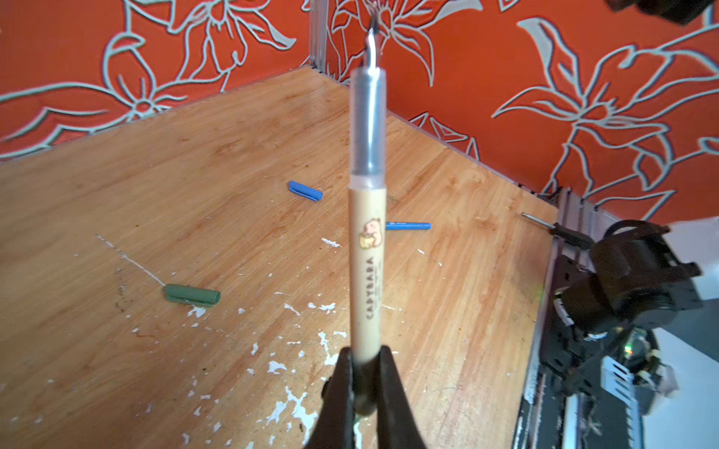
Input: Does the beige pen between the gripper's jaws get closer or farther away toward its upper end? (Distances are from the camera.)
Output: closer
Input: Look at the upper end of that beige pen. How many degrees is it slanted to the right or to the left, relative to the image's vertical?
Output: right by 1 degree
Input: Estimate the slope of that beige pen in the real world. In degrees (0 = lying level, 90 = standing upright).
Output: 53 degrees
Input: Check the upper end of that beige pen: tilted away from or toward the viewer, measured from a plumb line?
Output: away
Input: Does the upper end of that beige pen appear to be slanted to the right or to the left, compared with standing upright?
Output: left
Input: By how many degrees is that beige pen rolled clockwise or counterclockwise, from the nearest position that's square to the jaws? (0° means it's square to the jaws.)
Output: 0 degrees
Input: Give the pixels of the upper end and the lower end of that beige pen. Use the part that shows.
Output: (369,9) and (365,415)
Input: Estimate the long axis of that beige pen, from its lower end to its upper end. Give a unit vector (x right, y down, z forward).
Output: x=0.00, y=-0.96, z=-0.27
